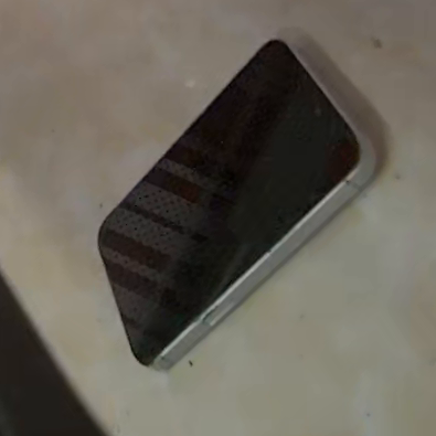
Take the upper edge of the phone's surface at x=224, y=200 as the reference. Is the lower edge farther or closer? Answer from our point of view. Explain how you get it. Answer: Normal (right, down, forward): x=-0.71, y=-0.28, z=-0.65
Result: Closer.
